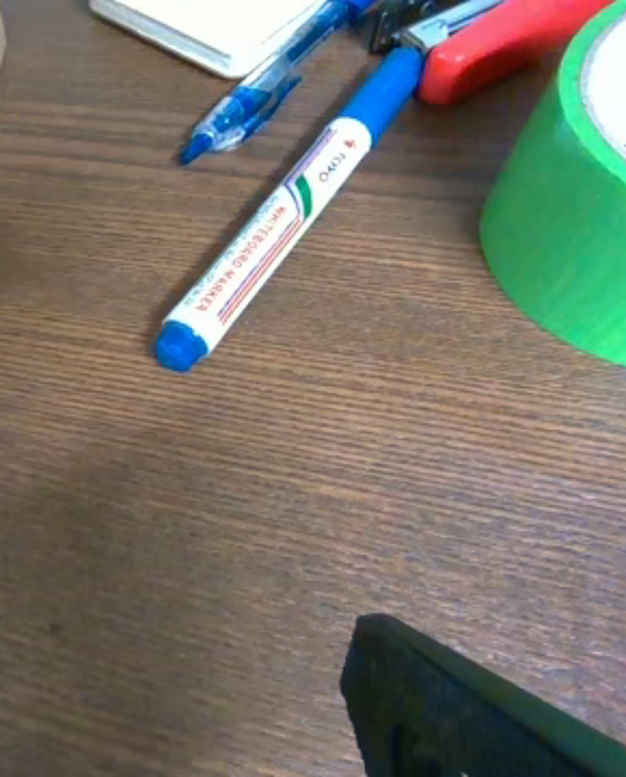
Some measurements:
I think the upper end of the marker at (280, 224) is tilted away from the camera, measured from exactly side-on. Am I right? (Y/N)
Y
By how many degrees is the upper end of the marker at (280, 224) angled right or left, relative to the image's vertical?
right by 39 degrees
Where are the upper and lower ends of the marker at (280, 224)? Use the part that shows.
(419, 51) and (165, 366)
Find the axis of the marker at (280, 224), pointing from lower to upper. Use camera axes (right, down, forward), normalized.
(0.48, -0.73, 0.49)
